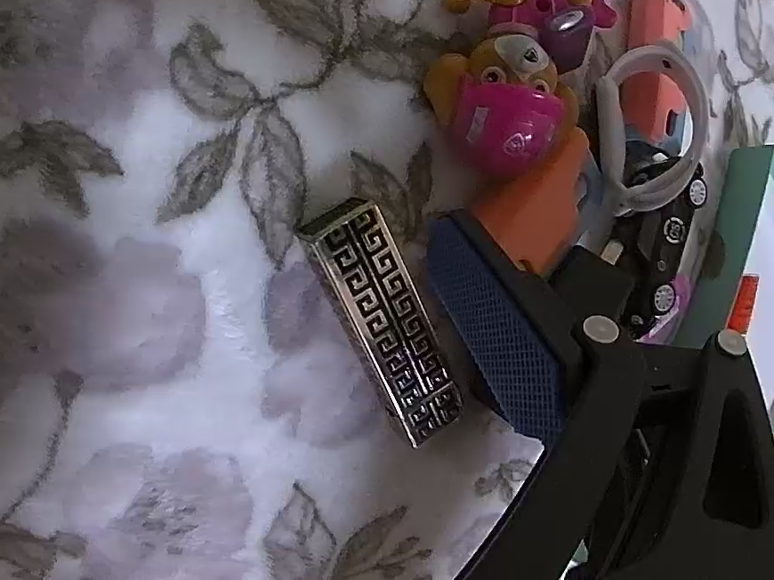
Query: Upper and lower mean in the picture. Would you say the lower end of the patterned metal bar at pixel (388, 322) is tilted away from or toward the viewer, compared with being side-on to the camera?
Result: Away.
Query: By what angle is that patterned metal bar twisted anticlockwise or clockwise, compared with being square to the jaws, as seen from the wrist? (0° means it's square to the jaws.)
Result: 28 degrees anticlockwise.
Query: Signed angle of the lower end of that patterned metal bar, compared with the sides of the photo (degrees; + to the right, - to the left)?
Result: 24
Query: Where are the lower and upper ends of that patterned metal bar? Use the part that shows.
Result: (438, 437) and (334, 206)
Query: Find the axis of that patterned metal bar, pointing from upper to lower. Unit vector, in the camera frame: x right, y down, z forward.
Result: (0.39, 0.83, 0.41)
